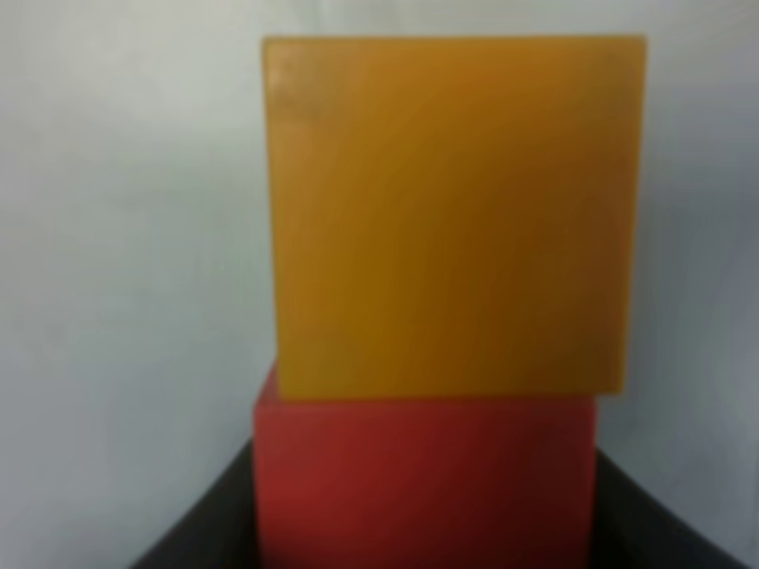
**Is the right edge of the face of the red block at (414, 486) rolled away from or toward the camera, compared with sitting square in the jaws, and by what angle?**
1° toward the camera

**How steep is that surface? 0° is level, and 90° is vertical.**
2°

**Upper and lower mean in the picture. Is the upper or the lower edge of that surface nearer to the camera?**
the upper edge

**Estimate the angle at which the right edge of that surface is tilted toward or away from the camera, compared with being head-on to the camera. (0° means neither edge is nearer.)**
3° away from the camera

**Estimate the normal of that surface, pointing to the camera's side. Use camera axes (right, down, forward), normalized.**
x=0.00, y=0.16, z=-0.99

